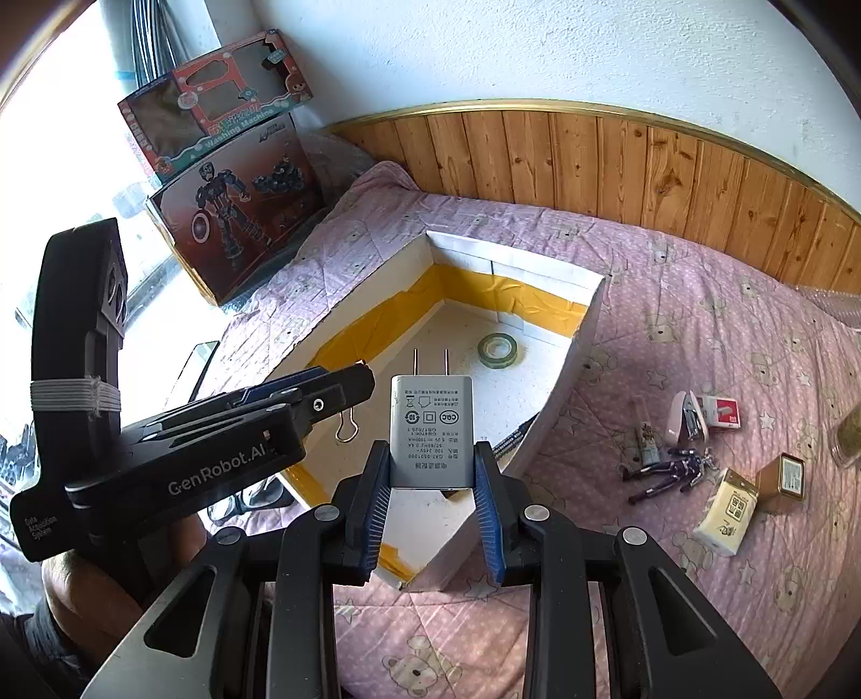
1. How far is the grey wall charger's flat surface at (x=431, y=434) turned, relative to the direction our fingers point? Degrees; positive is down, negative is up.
-36
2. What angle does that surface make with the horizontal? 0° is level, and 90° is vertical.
20°
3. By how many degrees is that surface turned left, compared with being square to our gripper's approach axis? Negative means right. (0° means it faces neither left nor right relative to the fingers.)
1
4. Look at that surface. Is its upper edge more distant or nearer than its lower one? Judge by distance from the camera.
more distant
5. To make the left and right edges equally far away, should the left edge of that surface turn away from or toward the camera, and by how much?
turn it 1° toward the camera
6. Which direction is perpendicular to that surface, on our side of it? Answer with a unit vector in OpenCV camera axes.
x=-0.02, y=-0.41, z=-0.91
